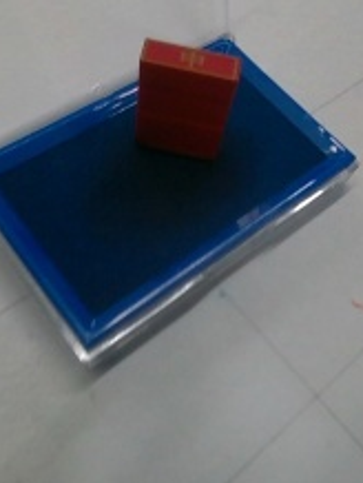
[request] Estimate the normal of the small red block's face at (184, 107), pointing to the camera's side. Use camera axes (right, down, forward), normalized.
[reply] (-0.13, 0.85, -0.50)
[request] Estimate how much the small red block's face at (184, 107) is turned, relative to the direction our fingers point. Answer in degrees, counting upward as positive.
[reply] -45
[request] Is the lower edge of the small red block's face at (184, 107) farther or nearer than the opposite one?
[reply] farther
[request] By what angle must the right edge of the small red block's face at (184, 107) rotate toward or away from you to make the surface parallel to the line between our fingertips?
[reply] turn it 8° away from me
